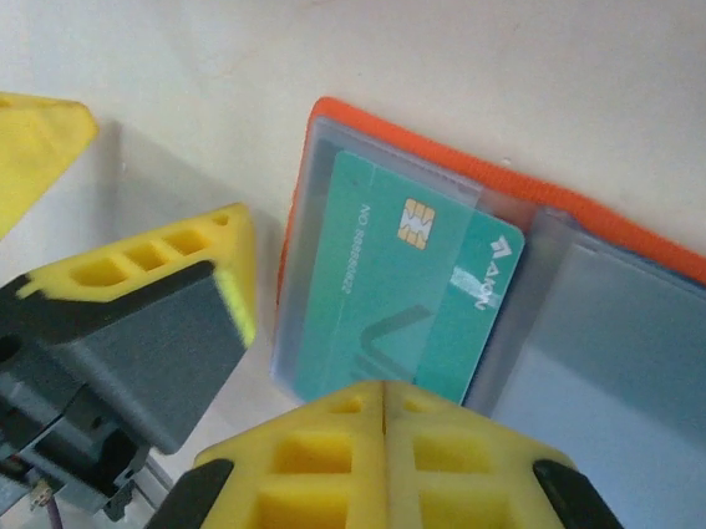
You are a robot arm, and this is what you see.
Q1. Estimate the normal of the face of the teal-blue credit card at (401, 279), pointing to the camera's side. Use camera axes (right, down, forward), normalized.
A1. (-0.64, 0.27, -0.72)

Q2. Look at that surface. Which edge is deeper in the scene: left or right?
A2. Left

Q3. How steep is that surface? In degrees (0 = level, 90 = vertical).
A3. 2 degrees

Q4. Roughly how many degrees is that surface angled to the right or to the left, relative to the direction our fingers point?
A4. Left by 37 degrees

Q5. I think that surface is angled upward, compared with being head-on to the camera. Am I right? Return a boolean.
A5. False

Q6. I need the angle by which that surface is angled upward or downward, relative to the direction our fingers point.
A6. Up by 10 degrees

